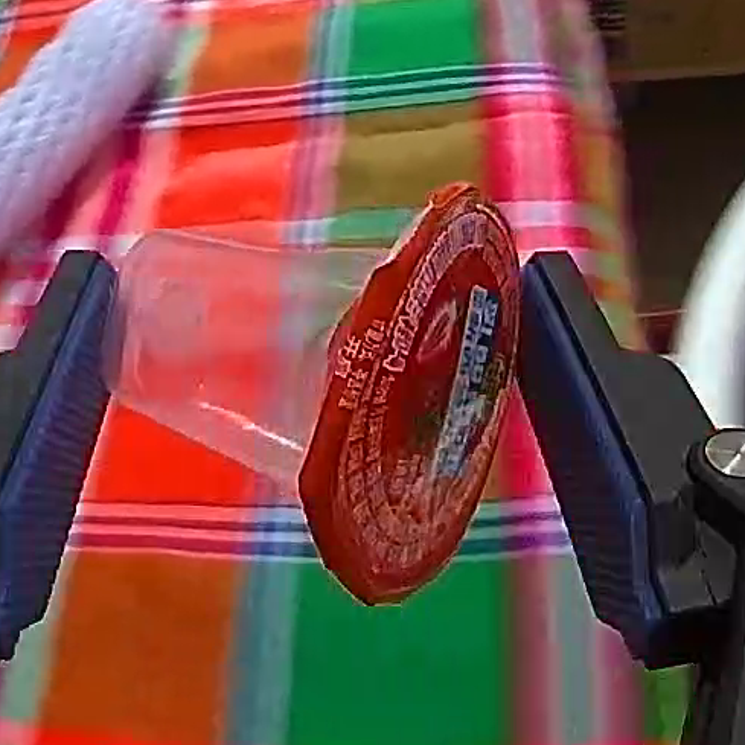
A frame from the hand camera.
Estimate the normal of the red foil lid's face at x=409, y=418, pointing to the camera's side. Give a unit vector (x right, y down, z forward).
(0.81, 0.23, -0.54)
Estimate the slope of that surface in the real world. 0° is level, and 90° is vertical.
77 deg
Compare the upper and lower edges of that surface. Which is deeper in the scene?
the lower edge
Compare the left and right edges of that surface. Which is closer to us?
the left edge
